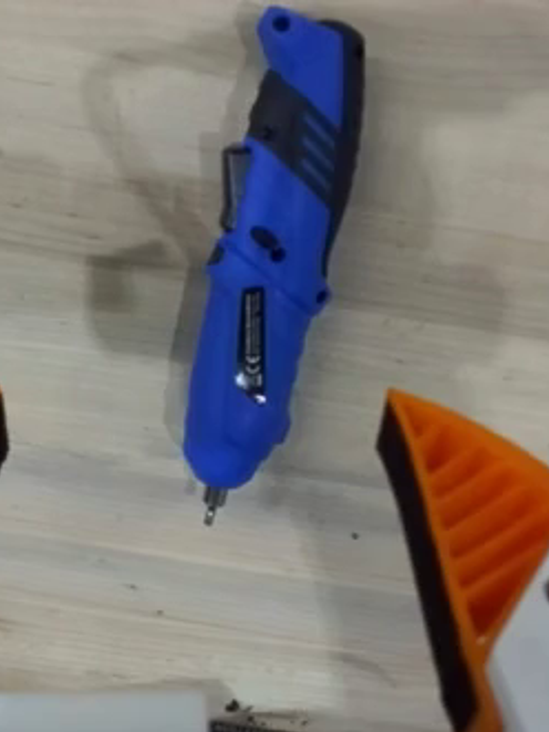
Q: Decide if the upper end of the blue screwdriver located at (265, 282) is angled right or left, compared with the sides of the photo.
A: Right
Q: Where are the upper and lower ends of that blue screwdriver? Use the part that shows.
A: (331, 17) and (205, 522)
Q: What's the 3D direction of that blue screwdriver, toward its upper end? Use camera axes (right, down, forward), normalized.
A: [0.24, -0.95, -0.21]
